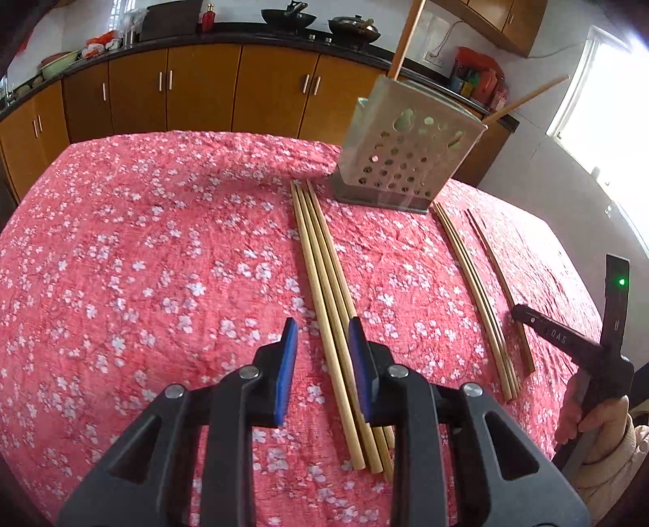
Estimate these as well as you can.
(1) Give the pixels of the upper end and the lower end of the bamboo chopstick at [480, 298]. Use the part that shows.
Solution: [434, 202] and [510, 399]
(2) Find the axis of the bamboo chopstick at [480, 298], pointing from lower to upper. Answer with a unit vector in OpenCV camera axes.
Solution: [-0.06, -0.79, 0.61]
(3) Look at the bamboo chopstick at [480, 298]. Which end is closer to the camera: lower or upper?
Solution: Lower
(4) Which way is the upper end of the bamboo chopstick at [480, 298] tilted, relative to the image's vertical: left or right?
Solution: Left
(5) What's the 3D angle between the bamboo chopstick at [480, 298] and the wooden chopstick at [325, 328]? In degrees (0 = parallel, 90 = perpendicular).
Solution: 9°
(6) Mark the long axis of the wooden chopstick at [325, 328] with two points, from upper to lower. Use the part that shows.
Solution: [292, 182] and [359, 470]
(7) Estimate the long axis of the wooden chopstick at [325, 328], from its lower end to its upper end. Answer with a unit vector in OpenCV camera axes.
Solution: [-0.21, -0.80, 0.56]
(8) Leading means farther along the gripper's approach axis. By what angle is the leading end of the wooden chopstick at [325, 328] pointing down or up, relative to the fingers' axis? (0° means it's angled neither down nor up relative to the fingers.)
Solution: 40° up
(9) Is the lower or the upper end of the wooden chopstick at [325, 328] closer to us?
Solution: Lower
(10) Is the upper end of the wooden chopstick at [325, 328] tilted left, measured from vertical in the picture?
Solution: Yep
